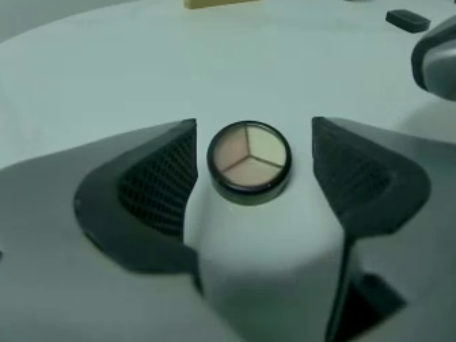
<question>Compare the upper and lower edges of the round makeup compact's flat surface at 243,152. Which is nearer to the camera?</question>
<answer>The lower edge</answer>
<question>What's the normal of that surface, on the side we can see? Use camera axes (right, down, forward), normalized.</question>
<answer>[-0.03, -0.18, -0.98]</answer>
